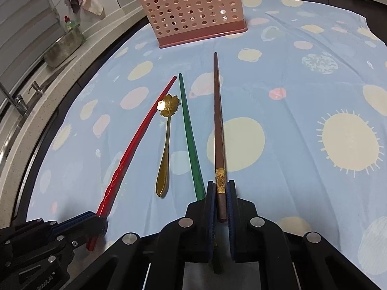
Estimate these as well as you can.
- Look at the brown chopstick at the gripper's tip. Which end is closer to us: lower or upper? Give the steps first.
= Ends: lower column 223, row 222; upper column 215, row 52
Axis, upper to lower (right, down, forward): x=-0.05, y=0.81, z=-0.59
Result: Lower
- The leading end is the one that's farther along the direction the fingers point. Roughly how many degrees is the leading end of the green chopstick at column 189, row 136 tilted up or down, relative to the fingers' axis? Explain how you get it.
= Ends: upper column 180, row 73; lower column 202, row 200
Axis, lower to upper (right, down, forward): x=-0.15, y=-0.78, z=0.61
Fingers: x=0.15, y=-0.27, z=0.95
Result: Up by 38 degrees
